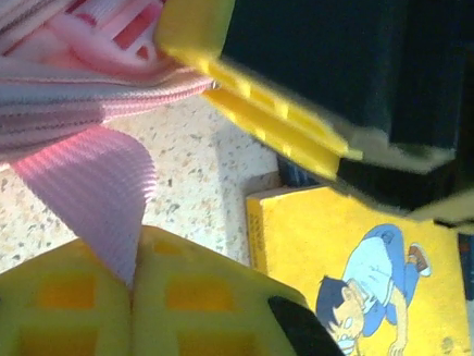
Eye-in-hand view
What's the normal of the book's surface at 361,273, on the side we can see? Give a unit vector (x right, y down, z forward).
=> (0.59, 0.09, -0.80)
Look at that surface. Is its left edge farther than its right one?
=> No
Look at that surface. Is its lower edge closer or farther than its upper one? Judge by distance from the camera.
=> Farther
